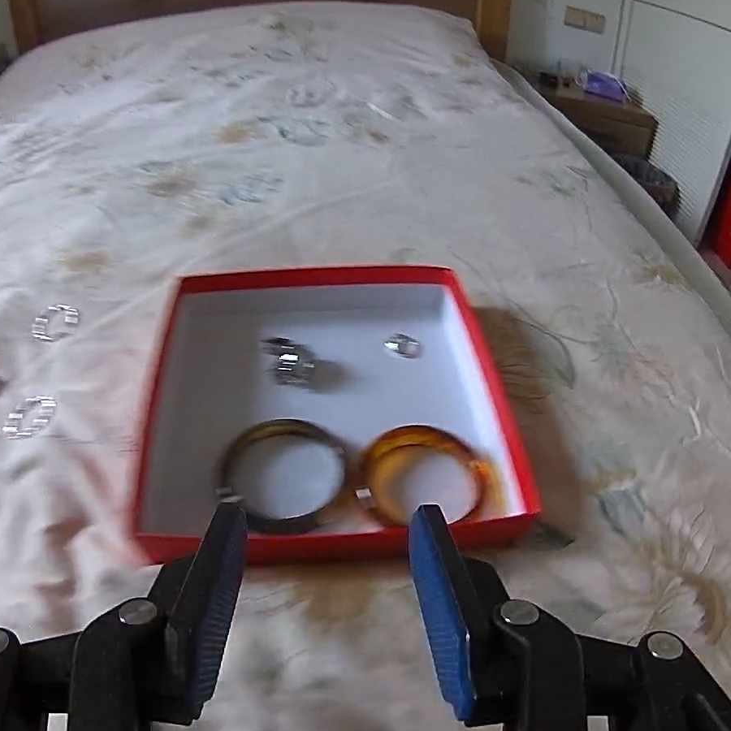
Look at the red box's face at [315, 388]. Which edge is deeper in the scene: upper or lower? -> Upper.
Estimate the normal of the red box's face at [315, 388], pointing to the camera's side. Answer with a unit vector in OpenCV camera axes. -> (0.08, -0.68, -0.73)
